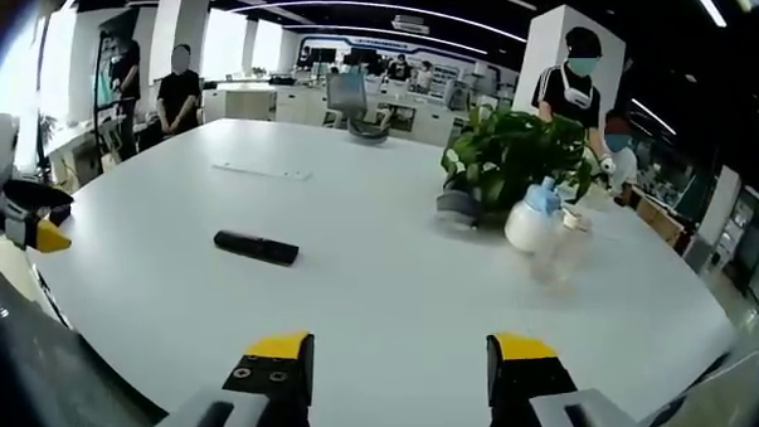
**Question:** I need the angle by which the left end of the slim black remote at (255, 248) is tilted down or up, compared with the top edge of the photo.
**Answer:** Up by 13°.

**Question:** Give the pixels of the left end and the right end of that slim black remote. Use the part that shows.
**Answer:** (214, 237) and (297, 257)

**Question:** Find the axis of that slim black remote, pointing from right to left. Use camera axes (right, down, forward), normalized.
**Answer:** x=-0.99, y=-0.16, z=0.02

